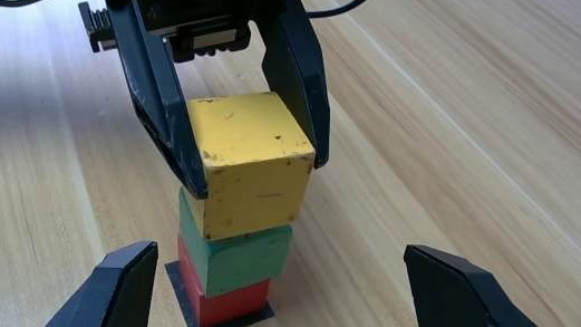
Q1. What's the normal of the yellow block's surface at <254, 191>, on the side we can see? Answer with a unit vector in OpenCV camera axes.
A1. [0.39, 0.58, -0.71]

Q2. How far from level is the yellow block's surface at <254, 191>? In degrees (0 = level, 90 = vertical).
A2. 80 degrees

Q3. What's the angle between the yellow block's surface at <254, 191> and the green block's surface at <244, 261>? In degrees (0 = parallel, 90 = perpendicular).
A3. 5 degrees

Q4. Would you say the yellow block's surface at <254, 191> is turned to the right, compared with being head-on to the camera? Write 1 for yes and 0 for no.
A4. 1

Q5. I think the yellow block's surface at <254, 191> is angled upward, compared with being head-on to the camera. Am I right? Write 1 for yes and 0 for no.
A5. 0

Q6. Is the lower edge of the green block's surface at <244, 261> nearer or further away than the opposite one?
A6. further away

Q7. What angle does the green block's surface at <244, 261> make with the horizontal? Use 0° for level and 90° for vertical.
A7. 84 degrees

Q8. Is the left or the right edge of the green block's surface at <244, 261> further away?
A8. right

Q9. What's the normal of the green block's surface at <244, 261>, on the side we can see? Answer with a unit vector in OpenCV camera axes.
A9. [0.43, 0.63, -0.65]

